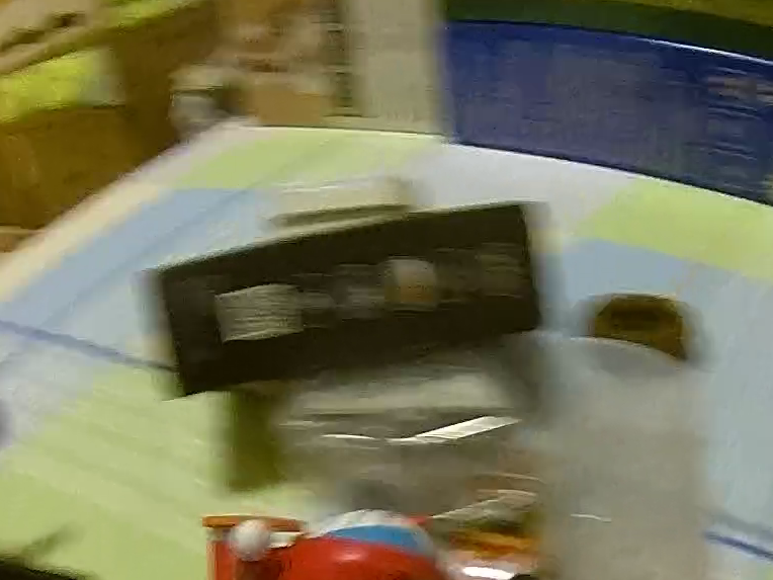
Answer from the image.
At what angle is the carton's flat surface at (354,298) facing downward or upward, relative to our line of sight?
up by 5°
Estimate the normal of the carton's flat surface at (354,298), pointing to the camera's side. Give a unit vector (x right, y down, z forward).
[0.03, -0.11, -0.99]
